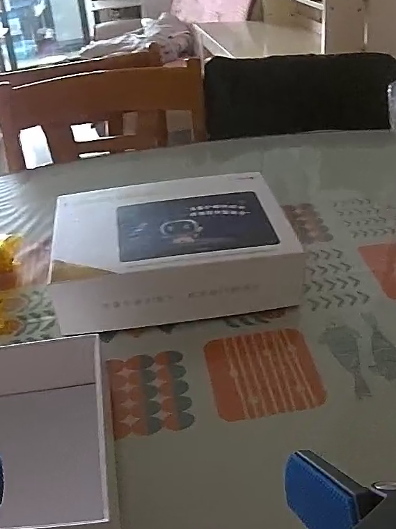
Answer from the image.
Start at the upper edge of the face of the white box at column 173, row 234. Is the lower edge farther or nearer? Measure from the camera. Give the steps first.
Normal (right, down, forward): [-0.04, -0.80, -0.60]
Result: Nearer
